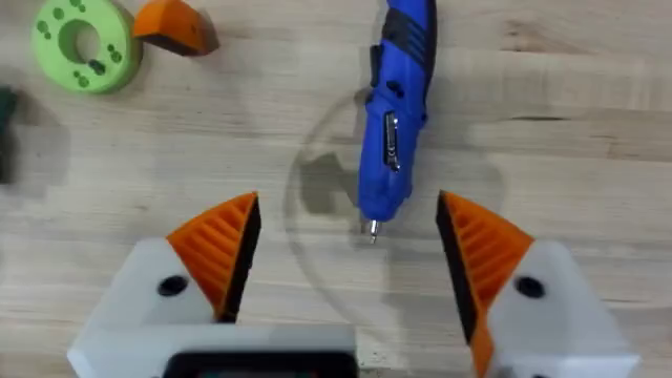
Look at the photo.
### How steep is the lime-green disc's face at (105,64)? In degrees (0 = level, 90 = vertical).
0 degrees.

